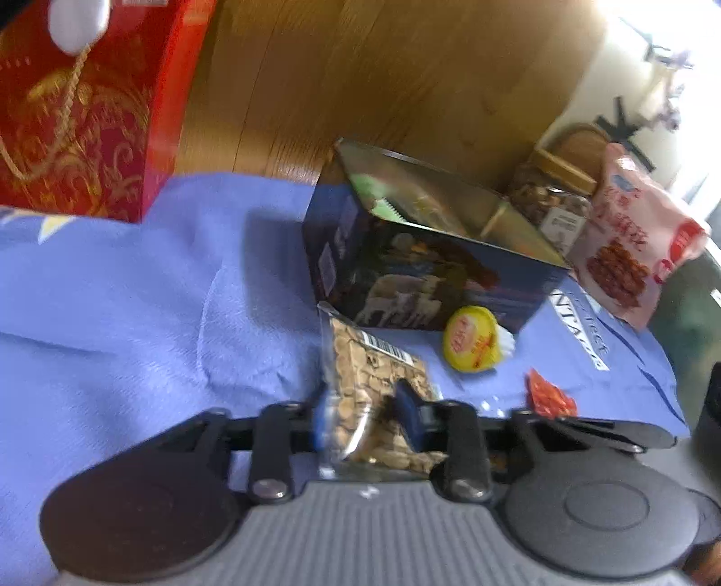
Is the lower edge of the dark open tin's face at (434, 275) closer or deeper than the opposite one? deeper
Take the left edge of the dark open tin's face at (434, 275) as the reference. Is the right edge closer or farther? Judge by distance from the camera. farther
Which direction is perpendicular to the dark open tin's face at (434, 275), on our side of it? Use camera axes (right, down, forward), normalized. x=0.22, y=0.68, z=-0.70
